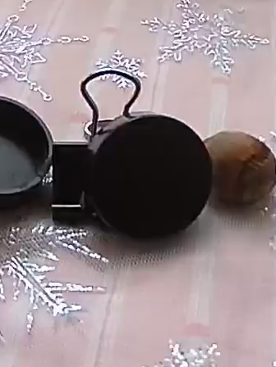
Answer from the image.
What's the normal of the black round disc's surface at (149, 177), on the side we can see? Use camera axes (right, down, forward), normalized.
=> x=0.16, y=0.27, z=-0.95
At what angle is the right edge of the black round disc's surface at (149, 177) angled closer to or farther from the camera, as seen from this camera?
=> 10° farther from the camera
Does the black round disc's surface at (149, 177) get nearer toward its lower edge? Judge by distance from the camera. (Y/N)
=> N
